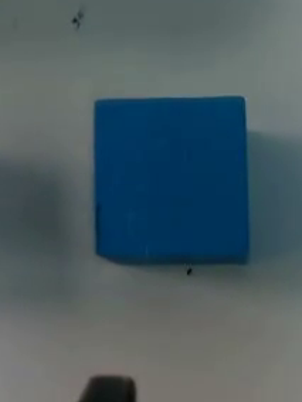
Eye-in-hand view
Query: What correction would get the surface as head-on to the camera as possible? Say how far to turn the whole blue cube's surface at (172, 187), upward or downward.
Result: turn it 10 degrees down
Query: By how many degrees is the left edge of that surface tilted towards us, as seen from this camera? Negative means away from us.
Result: -4
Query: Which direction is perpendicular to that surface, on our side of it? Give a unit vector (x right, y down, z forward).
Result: (-0.10, -0.16, -0.98)
